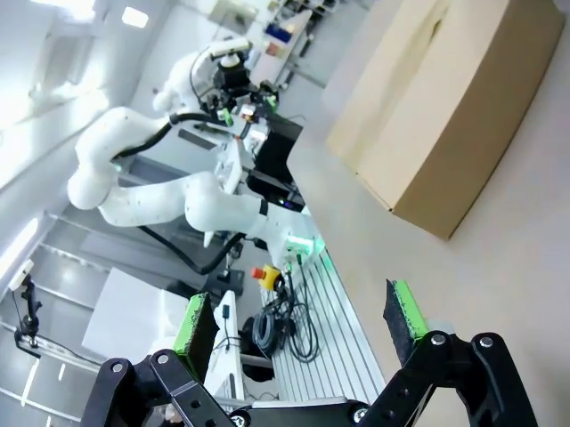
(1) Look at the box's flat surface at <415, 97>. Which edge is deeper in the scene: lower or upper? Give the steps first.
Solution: Normal (right, down, forward): [-0.87, -0.33, -0.36]
Result: upper
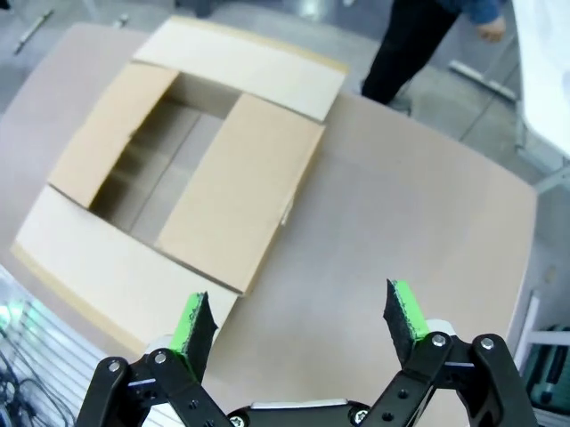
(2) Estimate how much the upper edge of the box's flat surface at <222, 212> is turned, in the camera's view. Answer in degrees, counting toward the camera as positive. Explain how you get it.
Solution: Normal (right, down, forward): [0.02, -0.28, -0.96]
Result: -17
